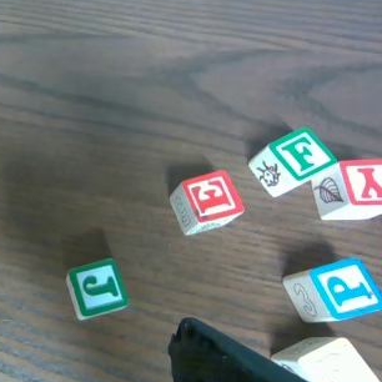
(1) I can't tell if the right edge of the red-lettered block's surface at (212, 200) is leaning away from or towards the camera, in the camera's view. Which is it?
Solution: Away from the camera
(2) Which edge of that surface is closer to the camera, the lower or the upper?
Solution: The lower edge
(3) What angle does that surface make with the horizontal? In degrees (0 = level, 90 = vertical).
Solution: 1 deg
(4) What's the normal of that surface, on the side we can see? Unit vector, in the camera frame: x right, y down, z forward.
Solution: x=0.28, y=-0.35, z=-0.90
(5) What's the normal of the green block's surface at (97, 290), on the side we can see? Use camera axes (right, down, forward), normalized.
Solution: x=0.29, y=-0.35, z=-0.89
